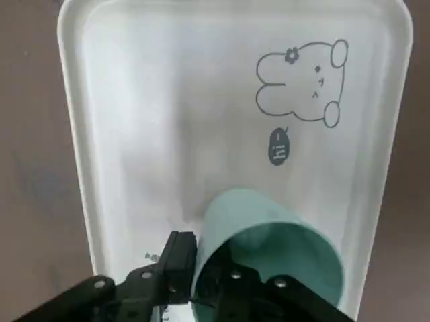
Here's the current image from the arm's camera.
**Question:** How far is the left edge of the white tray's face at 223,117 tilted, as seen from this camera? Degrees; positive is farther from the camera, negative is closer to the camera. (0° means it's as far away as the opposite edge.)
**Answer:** -5

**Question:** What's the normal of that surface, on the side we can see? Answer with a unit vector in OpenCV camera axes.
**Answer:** [0.06, 0.27, -0.96]

